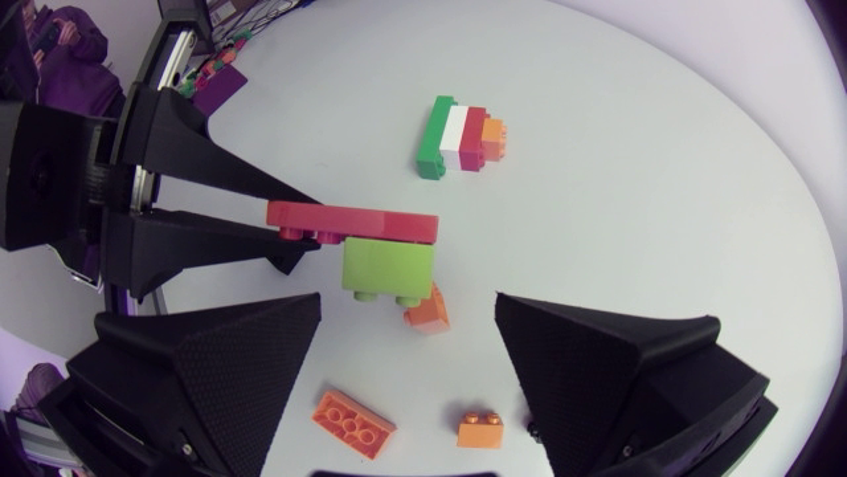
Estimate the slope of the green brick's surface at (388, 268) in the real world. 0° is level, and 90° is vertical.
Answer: 29 degrees
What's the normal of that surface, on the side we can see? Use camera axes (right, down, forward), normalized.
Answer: (0.07, 0.03, -1.00)
